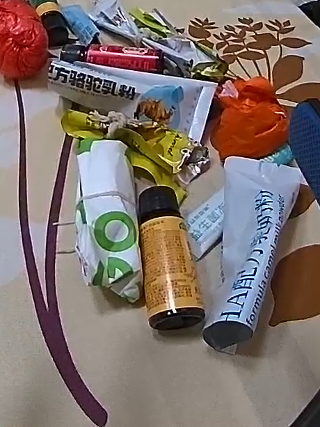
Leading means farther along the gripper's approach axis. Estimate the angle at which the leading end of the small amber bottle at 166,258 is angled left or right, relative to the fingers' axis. left by 3°
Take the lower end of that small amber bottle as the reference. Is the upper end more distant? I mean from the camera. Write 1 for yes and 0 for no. 1
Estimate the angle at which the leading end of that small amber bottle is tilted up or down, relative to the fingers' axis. up by 13°
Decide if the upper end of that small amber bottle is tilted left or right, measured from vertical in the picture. left
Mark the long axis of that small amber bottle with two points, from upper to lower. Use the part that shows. 154,186 and 177,330
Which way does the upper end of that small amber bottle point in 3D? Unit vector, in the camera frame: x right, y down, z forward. (-0.14, -0.84, 0.52)
